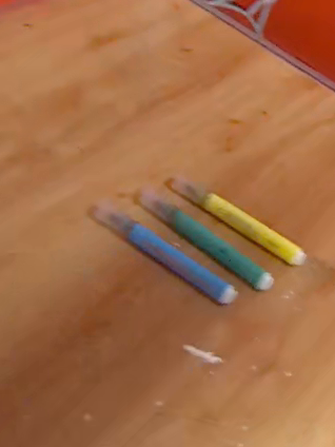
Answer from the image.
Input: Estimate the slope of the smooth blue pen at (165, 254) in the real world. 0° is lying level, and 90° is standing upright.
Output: 3 deg
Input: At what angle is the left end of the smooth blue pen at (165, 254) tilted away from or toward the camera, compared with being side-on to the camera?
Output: 24 deg away
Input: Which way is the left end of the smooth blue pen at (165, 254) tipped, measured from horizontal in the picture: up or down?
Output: up
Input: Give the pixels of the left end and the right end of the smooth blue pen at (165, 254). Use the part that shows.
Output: (95, 206) and (233, 300)
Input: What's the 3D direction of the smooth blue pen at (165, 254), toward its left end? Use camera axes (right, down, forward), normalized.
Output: [-0.77, -0.49, 0.42]
